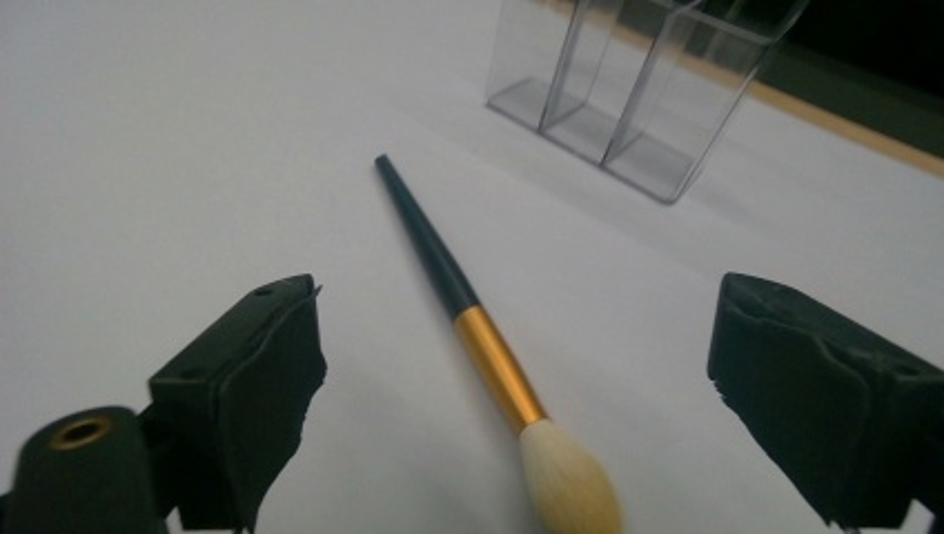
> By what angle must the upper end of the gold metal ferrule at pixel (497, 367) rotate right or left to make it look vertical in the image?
Turn it right by 31 degrees
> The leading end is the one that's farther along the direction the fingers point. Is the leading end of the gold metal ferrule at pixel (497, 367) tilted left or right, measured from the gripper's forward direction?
Left
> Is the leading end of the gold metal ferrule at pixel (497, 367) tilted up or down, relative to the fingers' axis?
Up
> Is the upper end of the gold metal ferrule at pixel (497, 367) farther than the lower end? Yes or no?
Yes
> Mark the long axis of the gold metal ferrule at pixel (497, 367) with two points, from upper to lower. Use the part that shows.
(464, 311) and (532, 425)
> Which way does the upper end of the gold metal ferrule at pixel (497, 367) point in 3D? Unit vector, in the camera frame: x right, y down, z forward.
[-0.45, -0.71, 0.54]
